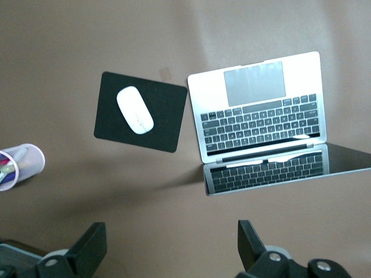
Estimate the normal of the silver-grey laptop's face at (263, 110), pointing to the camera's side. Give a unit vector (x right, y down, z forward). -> [-0.04, 0.14, -0.99]
